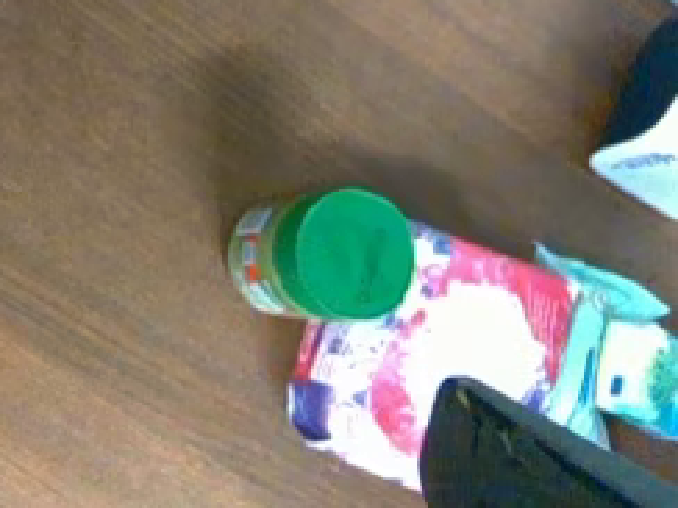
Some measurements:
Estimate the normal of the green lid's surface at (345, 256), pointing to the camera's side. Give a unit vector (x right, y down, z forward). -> x=0.49, y=-0.02, z=-0.87
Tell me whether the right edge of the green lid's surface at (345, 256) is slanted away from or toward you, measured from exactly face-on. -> away from me
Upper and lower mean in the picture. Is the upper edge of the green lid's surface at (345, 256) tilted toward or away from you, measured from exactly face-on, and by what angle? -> 1 deg away from me
